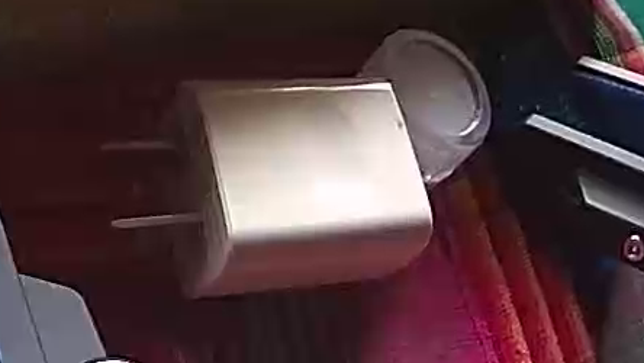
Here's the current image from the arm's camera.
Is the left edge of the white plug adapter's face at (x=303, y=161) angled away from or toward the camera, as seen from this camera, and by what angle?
Toward the camera by 32°
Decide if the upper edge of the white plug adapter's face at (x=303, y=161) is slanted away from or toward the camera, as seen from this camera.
Away from the camera
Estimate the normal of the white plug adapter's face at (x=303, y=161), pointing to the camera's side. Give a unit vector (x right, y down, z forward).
(0.48, -0.45, -0.75)
